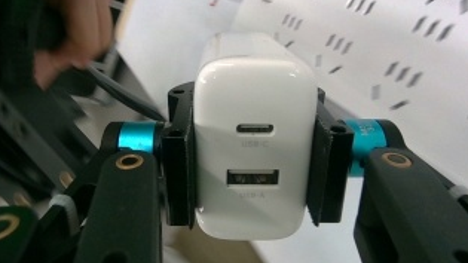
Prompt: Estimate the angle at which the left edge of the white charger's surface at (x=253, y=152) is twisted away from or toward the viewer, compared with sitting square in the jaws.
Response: 3 degrees away

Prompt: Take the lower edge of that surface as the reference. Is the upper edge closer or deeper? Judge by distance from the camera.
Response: Closer

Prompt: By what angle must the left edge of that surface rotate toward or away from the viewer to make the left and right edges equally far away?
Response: Turn it 6 degrees away from the viewer

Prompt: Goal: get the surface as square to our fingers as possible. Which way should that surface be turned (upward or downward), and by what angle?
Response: Turn it 2 degrees down

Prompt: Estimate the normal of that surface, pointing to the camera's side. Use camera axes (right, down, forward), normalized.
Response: [0.03, 0.39, -0.92]

